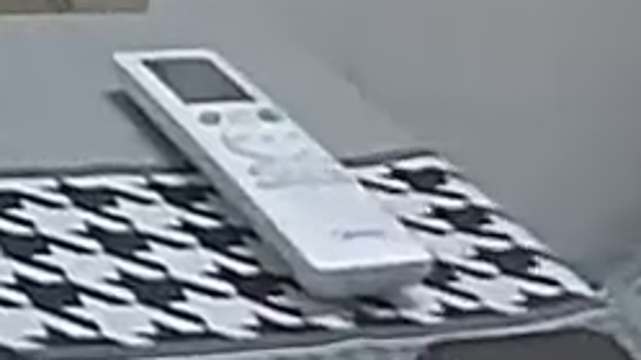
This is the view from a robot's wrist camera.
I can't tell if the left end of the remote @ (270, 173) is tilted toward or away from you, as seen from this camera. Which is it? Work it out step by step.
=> Ends: left (129, 39); right (405, 310)
Axis, right to left (right, down, forward): [-0.50, -0.43, 0.75]
Result: Away from me
